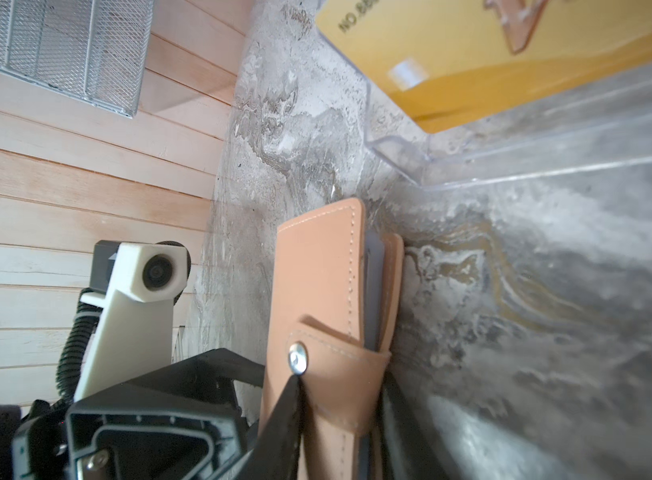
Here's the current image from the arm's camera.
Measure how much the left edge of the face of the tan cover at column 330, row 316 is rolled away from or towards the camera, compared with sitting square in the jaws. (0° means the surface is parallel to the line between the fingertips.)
45° away
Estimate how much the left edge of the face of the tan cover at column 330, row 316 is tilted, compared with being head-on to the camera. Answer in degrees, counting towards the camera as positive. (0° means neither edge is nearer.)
-46
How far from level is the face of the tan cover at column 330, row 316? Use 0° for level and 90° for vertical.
10°
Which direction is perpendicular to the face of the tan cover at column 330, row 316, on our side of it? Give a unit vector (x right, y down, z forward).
x=-0.73, y=-0.23, z=-0.64
